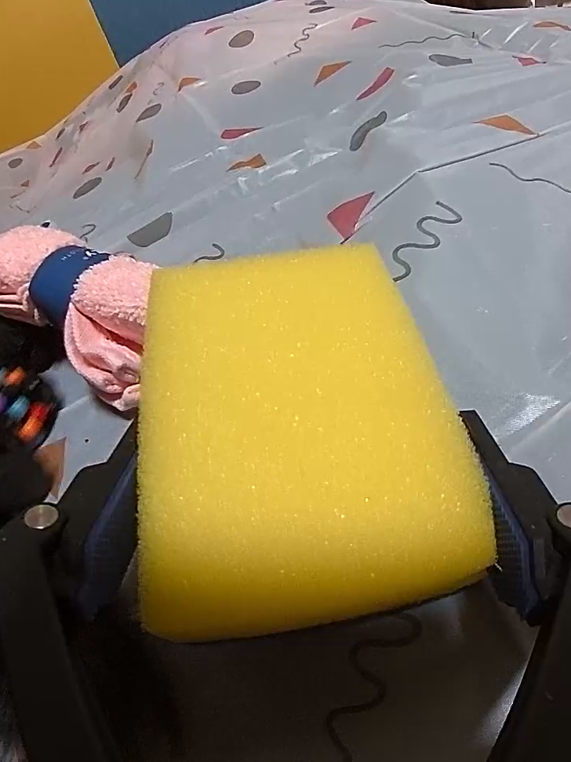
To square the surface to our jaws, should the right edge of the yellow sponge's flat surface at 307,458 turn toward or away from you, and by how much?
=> Turn it 1° away from me
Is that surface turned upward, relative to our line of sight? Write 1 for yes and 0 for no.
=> 1
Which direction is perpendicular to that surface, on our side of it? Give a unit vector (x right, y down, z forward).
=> (-0.05, -0.63, -0.78)
